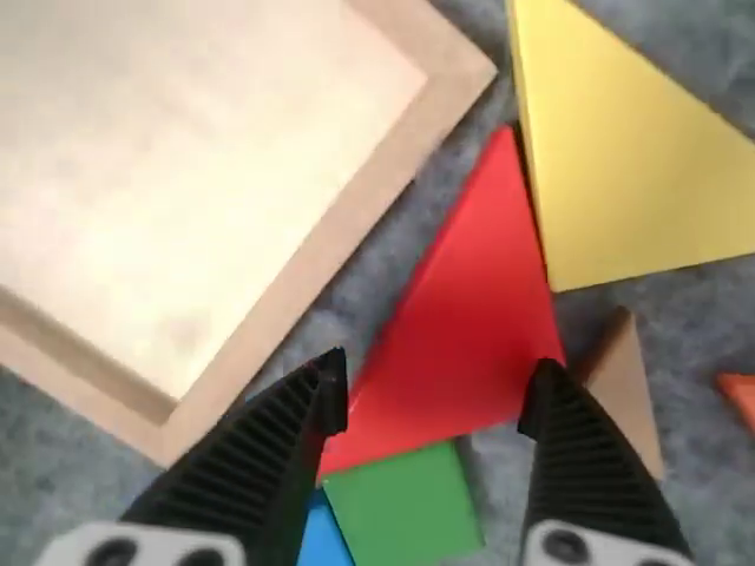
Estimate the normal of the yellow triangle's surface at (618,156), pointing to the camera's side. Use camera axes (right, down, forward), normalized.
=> (-0.01, 0.29, -0.96)
